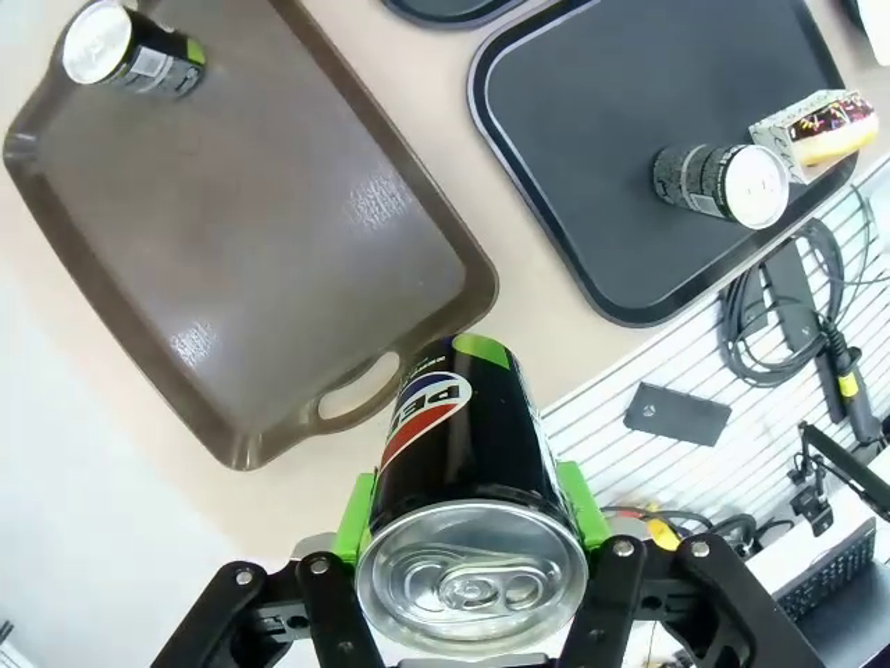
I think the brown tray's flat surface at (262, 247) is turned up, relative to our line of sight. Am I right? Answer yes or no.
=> no
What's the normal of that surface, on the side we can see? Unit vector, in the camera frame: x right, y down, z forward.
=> [0.04, 0.34, -0.94]
